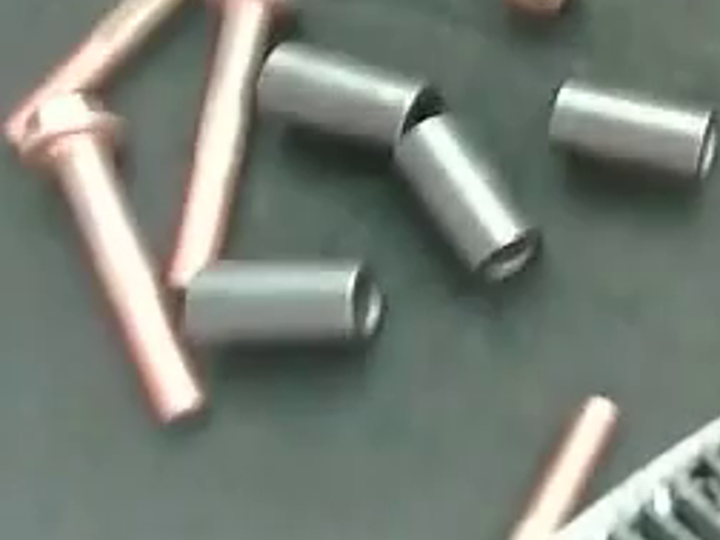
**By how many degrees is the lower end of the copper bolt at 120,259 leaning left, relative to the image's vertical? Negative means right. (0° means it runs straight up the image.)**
-23

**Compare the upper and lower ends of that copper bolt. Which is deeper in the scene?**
Upper.

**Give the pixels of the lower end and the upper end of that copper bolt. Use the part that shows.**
187,416 and 52,95

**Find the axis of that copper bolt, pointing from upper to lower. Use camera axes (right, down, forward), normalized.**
(0.38, 0.87, -0.30)

